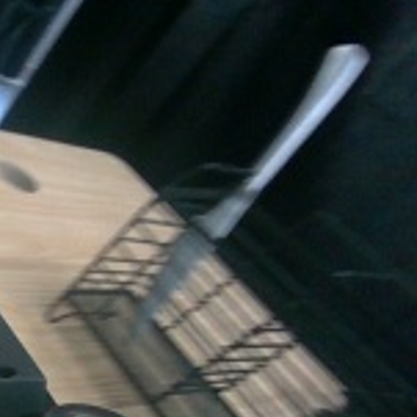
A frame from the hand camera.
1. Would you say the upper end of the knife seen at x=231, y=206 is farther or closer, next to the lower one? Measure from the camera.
farther
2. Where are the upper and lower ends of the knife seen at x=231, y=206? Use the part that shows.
x=367, y=49 and x=125, y=330
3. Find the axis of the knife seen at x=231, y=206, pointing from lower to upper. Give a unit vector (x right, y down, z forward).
[0.55, -0.77, 0.33]
